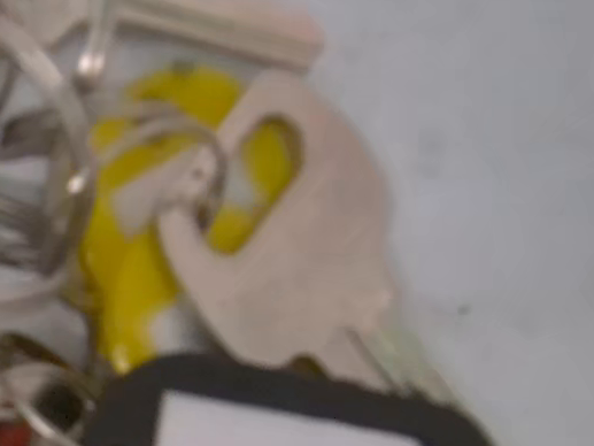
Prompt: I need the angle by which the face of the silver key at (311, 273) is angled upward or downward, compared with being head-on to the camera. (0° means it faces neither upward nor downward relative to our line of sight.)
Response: 15° upward

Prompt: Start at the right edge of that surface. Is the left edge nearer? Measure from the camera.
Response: yes

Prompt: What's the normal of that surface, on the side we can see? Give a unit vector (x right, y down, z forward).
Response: x=0.62, y=-0.24, z=-0.74

